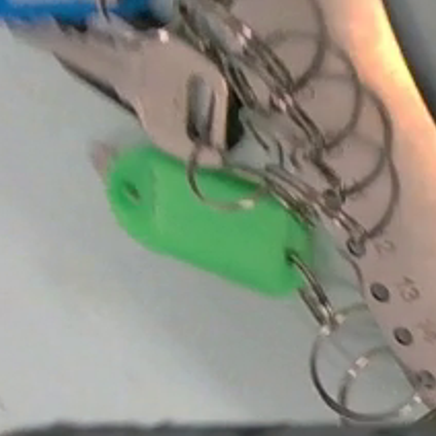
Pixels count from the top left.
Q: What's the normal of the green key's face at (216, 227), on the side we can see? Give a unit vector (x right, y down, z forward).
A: [-0.60, 0.39, -0.70]
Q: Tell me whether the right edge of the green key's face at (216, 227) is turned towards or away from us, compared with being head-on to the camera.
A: Towards
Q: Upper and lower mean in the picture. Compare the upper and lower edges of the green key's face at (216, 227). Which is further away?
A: Lower
